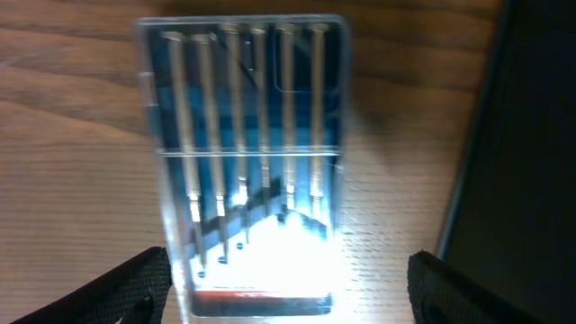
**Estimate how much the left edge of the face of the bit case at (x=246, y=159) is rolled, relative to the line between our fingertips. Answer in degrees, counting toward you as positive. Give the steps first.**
Normal (right, down, forward): [-0.02, 0.33, -0.94]
Line between the fingertips: [1.00, 0.01, -0.01]
Result: -1

